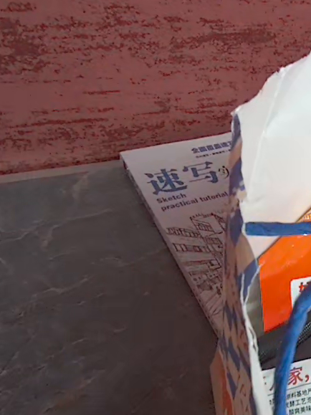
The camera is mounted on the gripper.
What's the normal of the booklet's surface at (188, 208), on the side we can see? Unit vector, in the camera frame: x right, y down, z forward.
(-0.02, -0.74, -0.68)
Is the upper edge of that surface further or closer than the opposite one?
further
